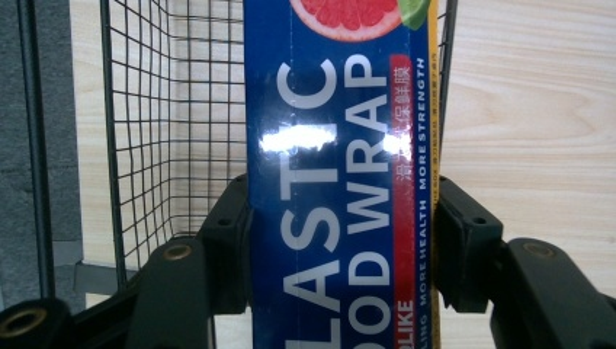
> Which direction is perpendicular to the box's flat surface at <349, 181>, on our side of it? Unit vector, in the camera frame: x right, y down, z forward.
[-0.04, 0.05, -1.00]
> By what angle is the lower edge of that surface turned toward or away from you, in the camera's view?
4° away
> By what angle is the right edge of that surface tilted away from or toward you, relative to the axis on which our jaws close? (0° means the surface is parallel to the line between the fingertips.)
3° toward
